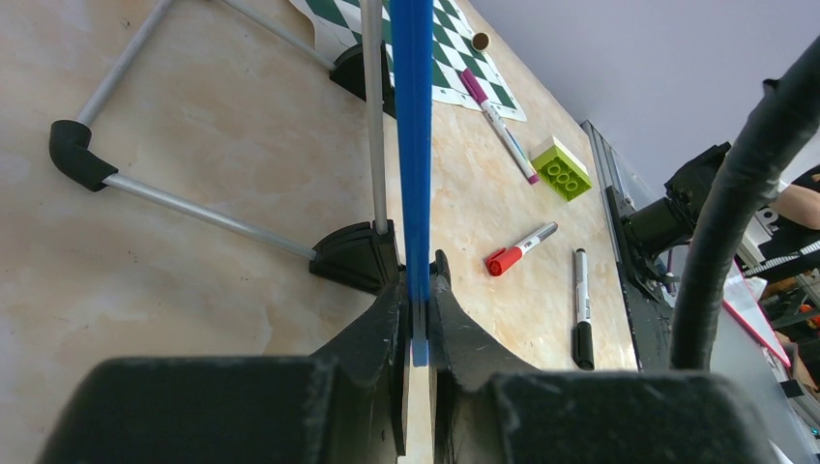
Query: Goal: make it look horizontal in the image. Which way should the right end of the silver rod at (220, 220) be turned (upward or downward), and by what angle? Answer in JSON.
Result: {"turn": "up", "degrees": 20}
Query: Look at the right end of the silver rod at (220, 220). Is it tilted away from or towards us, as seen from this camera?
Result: away
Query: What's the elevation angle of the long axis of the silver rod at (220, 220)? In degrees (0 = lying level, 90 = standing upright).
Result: 1 deg
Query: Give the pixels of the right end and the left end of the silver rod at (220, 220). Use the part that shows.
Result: (316, 255) and (105, 177)
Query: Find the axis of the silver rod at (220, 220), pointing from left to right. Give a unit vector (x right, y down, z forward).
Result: (0.78, 0.36, 0.52)
